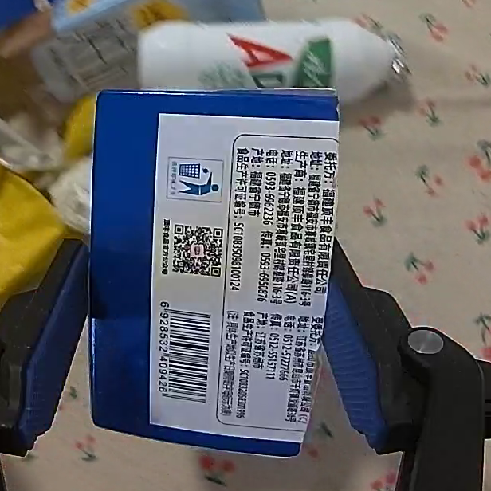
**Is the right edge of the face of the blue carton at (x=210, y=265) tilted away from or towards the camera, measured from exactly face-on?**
Towards

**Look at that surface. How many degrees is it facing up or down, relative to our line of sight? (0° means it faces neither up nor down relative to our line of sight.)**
Down by 14 deg

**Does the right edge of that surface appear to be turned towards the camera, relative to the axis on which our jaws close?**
Yes

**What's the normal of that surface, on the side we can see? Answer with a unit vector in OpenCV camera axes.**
[-0.19, 0.20, -0.96]

